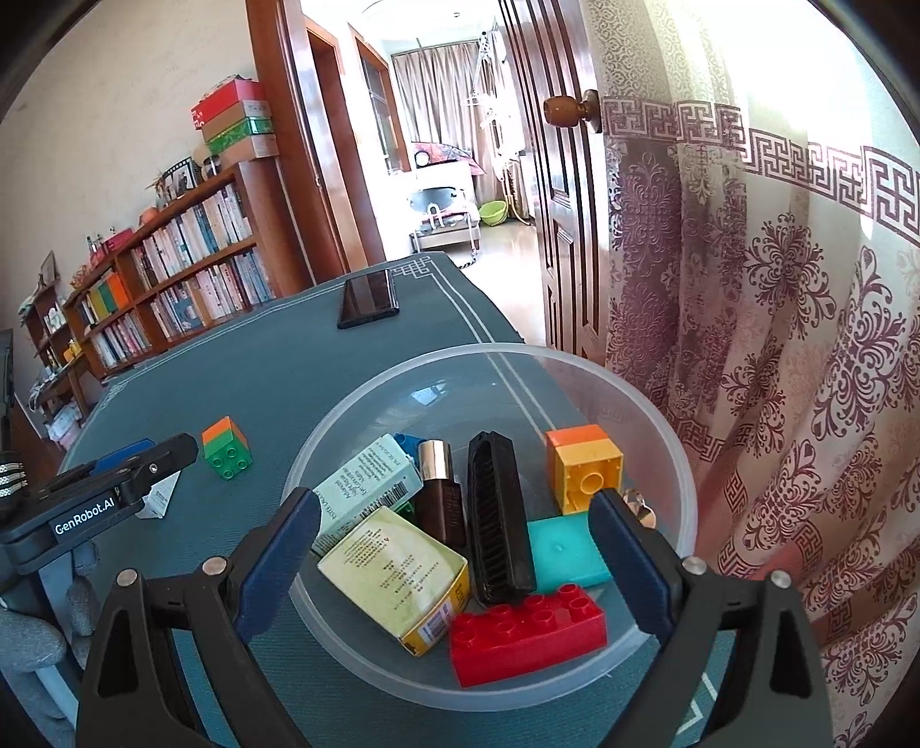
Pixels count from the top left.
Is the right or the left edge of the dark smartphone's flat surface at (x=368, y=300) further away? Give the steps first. Normal (right, down, forward): (-0.16, -0.78, -0.60)
Result: The left edge.
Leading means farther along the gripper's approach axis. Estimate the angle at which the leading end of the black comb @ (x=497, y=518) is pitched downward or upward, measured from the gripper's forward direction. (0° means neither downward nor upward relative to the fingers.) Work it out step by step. Ends: upper (x=485, y=431); lower (x=507, y=603)
Axis, lower to upper (right, down, forward): (-0.05, -0.58, 0.81)
Fingers: (-0.02, -0.20, 0.98)
Result: Upward by 24 degrees.
